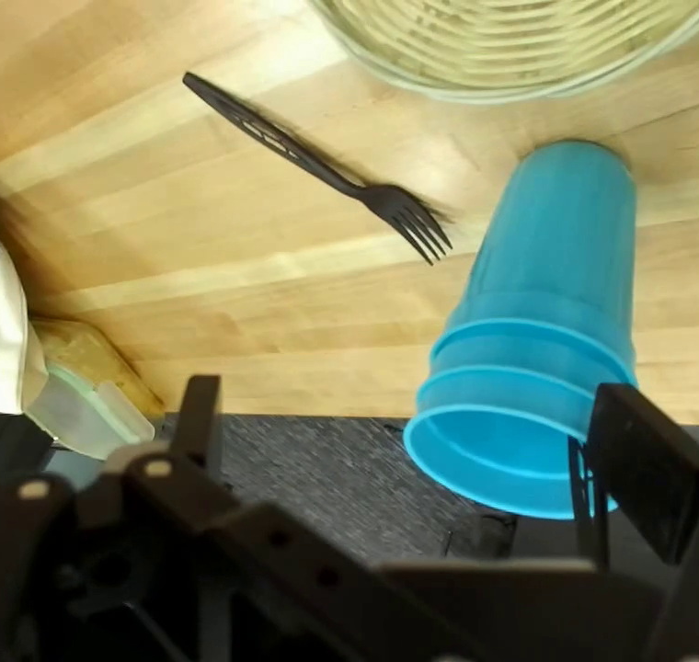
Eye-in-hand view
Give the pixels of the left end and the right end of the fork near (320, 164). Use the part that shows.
(181, 79) and (453, 246)

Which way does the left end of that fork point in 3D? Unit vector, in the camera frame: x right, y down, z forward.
[-0.85, -0.50, -0.19]

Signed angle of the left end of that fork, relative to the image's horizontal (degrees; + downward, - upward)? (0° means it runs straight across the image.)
-31

